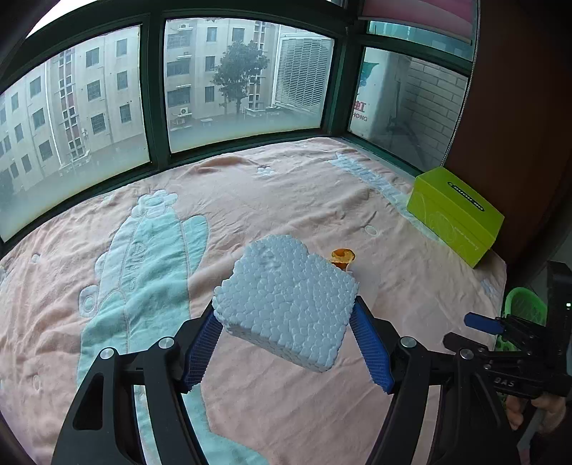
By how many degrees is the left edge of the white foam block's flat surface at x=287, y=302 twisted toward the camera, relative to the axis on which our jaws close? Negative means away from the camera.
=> 7
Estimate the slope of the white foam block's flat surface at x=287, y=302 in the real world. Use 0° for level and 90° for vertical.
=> 12°
